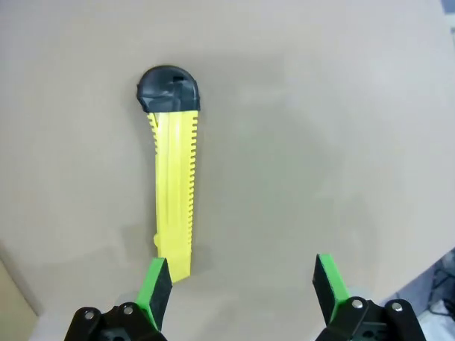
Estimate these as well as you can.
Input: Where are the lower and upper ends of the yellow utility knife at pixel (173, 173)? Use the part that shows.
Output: (177, 281) and (175, 65)
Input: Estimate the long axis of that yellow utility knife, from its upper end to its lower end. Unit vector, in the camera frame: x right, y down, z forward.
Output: (-0.05, 0.97, 0.23)
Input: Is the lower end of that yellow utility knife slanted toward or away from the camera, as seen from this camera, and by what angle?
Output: 17 degrees away from the camera.
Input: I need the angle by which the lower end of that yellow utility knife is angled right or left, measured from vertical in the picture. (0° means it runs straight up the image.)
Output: 0 degrees.
